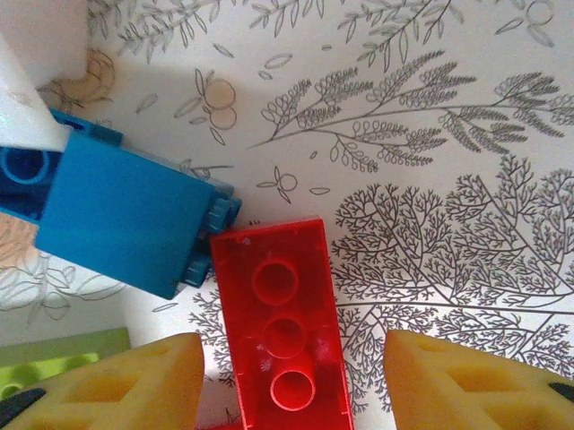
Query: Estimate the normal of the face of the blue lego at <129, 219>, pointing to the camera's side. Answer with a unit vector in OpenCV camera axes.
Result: (-0.01, 0.09, -1.00)
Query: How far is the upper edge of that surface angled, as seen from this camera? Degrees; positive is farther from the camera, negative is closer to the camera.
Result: -6
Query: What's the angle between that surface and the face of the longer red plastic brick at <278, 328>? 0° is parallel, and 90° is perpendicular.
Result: 1 deg
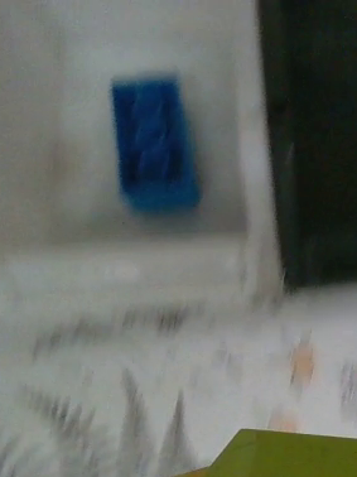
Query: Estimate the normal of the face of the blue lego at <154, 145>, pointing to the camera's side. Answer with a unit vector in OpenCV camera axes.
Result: (-0.24, -0.36, -0.90)
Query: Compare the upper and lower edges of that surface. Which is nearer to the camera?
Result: lower
